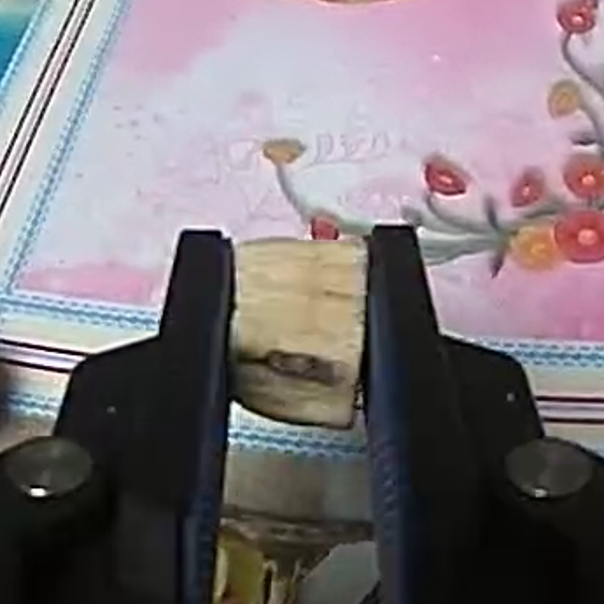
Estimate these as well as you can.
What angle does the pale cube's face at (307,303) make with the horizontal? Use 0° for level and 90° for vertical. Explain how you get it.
Normal (right, down, forward): (-0.01, -0.55, -0.84)
Up: (-0.09, -0.55, -0.83)
Result: 4°.
